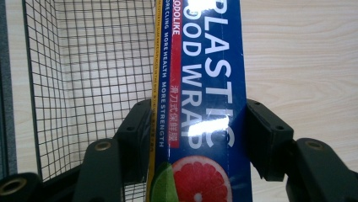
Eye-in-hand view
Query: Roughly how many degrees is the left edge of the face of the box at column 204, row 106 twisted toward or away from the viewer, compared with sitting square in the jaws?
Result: toward by 11°
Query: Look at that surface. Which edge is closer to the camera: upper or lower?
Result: lower
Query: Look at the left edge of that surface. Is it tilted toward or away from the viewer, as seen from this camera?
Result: toward
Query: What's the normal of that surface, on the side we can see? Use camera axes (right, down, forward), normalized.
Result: [0.20, -0.25, -0.95]
